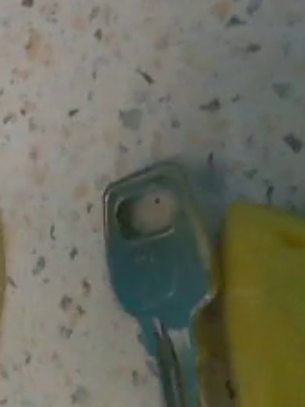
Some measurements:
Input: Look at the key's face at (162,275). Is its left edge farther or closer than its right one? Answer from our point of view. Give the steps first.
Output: Normal (right, down, forward): [-0.54, 0.02, -0.84]
Result: farther
